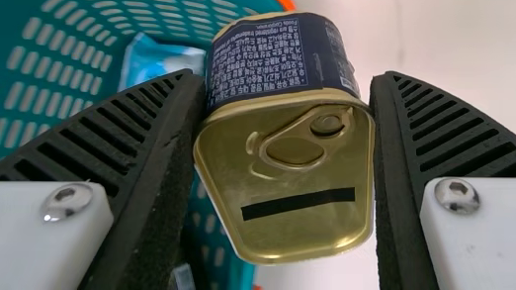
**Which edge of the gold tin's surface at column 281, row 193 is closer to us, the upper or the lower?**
upper

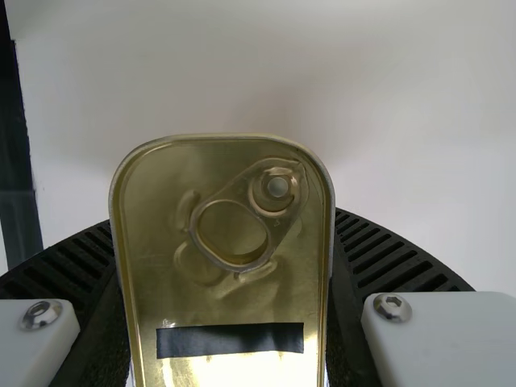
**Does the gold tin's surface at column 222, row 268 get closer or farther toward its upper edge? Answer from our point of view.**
closer

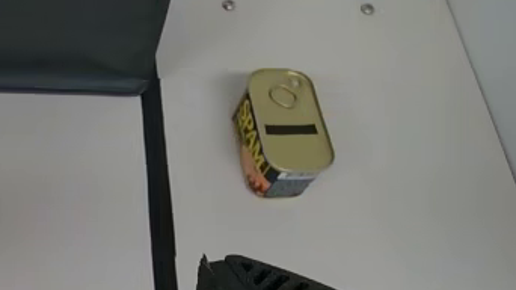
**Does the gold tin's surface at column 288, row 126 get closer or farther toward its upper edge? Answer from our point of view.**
farther

